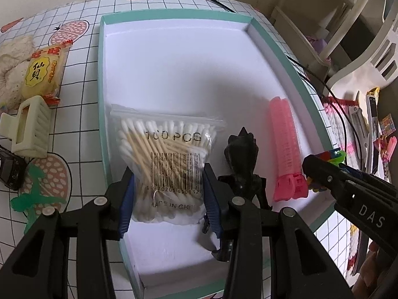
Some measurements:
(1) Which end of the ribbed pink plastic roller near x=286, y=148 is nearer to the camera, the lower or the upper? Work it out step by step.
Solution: Ends: lower x=290, y=199; upper x=276, y=96
Axis, upper to lower (right, down, forward): x=-0.03, y=0.94, z=-0.33
Result: the lower end
